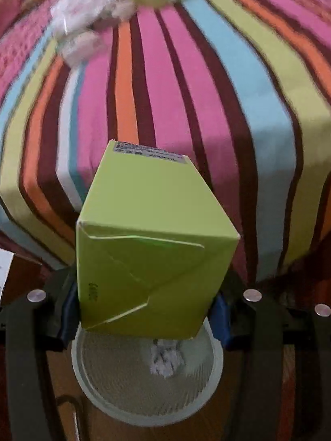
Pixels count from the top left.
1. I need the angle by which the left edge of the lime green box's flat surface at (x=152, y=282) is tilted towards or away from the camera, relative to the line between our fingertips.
0 degrees
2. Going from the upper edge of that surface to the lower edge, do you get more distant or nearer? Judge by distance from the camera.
More distant
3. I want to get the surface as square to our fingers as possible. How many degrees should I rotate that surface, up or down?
Turn it 5 degrees up
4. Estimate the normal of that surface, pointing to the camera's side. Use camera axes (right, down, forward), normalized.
[0.09, 0.47, -0.88]
